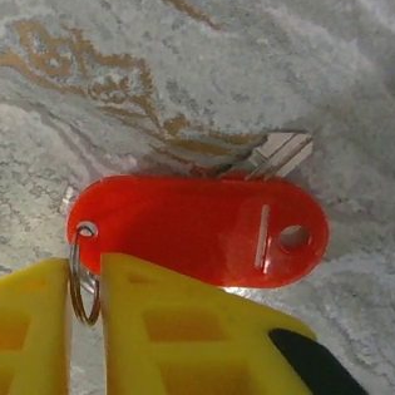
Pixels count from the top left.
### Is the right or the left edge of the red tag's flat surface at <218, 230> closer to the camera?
Left

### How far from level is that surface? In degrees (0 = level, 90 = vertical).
4 degrees

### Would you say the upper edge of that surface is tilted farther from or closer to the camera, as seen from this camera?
Closer

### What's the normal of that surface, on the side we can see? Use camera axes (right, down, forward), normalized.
[0.14, 0.39, -0.91]

